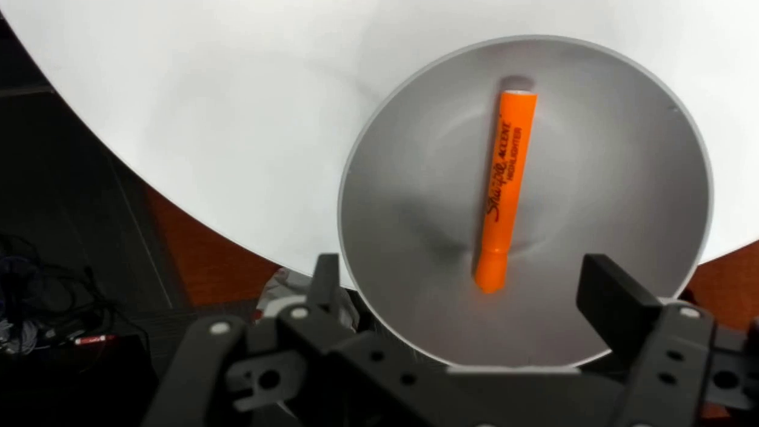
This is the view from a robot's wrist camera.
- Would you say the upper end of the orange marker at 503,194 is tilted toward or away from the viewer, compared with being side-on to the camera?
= toward
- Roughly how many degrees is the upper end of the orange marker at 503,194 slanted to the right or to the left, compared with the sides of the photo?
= right by 9 degrees
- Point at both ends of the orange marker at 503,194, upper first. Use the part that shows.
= 519,90 and 487,293
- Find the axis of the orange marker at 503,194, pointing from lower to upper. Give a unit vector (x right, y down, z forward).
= (0.03, -0.92, -0.39)
